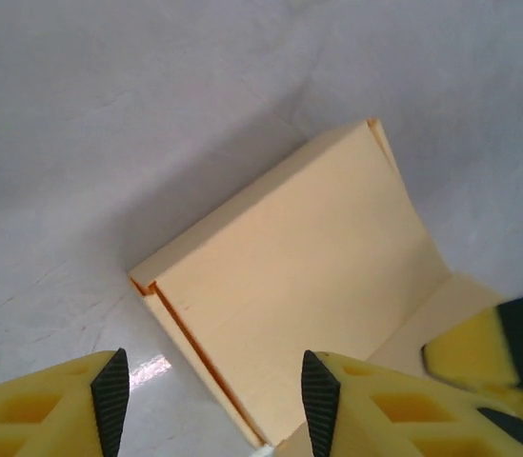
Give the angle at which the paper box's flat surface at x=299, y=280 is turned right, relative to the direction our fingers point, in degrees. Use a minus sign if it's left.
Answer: 24
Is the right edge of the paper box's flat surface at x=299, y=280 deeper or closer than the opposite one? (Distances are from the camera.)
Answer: Deeper.
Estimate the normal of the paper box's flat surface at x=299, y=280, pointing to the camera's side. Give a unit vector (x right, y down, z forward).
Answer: x=0.49, y=0.00, z=-0.87
